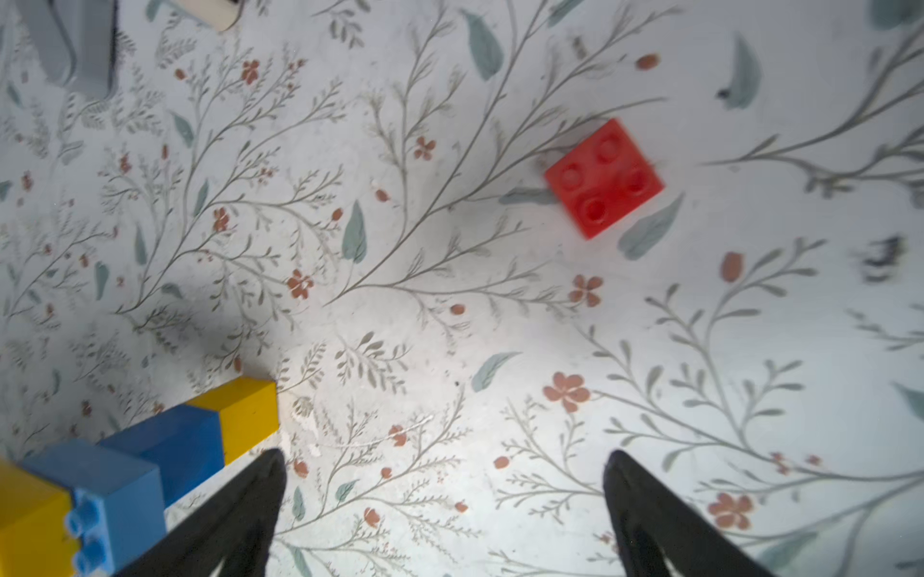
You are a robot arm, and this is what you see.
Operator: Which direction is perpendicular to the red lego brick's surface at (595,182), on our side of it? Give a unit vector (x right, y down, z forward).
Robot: (-0.32, 0.18, -0.93)
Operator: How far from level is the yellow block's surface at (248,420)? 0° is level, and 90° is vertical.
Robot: 82 degrees
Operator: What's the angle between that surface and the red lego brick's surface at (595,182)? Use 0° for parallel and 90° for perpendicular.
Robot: 84 degrees
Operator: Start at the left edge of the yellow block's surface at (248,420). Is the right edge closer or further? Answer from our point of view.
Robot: further
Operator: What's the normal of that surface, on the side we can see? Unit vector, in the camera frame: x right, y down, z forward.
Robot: (0.91, 0.02, -0.42)
